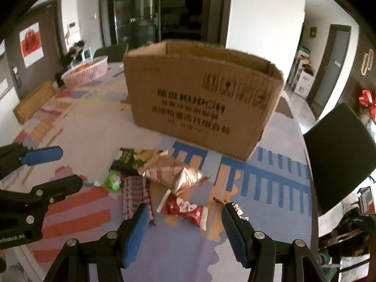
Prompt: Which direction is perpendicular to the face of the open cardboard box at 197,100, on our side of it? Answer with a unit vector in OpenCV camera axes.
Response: x=-0.41, y=0.65, z=-0.64

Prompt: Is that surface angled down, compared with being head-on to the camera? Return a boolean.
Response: True

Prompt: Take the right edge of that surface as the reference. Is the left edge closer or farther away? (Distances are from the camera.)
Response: Farther away

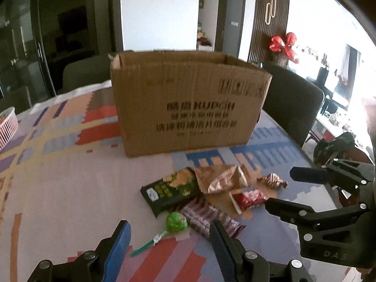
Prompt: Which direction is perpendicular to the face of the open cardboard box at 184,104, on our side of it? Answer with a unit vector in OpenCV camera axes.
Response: x=0.26, y=0.64, z=-0.72

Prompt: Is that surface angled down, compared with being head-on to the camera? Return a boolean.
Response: True

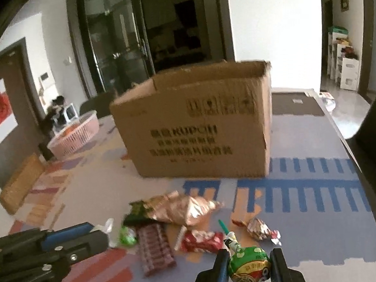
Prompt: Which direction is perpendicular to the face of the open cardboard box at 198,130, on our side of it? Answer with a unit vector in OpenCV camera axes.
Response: x=-0.35, y=0.55, z=-0.76

